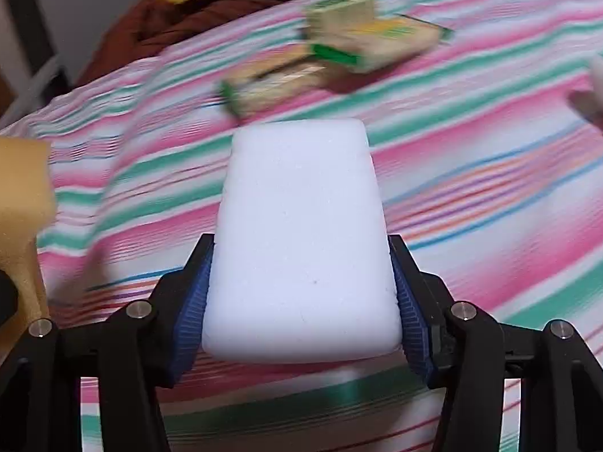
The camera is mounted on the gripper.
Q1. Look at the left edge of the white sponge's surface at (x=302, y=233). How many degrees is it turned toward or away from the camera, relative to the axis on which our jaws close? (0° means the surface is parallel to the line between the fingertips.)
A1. Away by 5 degrees

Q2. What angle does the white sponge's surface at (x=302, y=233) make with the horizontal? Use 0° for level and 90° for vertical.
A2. 11 degrees

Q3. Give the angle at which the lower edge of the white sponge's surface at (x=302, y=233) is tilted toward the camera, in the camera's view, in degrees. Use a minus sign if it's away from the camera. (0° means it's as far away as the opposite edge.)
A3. 36

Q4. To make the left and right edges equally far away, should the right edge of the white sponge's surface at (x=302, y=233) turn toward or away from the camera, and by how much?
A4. Turn it away from the camera by 5 degrees

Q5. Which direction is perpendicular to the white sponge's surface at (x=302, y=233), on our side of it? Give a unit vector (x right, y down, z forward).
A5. x=-0.07, y=-0.61, z=-0.79

